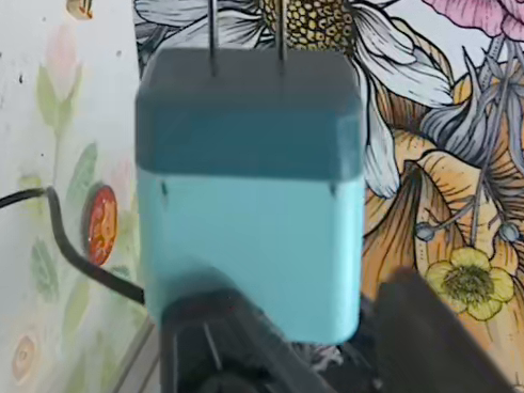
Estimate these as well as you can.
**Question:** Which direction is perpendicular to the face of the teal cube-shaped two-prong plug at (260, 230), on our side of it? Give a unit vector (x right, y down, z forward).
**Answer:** x=0.03, y=0.58, z=-0.82

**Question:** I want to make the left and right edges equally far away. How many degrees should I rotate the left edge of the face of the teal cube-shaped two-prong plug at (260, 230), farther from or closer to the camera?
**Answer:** Turn it farther from the camera by 2°.

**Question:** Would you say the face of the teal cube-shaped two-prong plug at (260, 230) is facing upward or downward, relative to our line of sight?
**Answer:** Downward.

